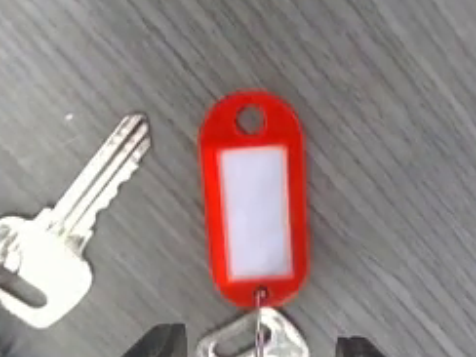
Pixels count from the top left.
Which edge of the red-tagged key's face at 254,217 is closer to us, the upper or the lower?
Upper
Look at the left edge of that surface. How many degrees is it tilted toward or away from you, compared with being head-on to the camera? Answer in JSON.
{"direction": "toward", "degrees": 3}
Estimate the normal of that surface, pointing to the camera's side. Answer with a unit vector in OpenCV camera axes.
x=0.04, y=0.28, z=-0.96
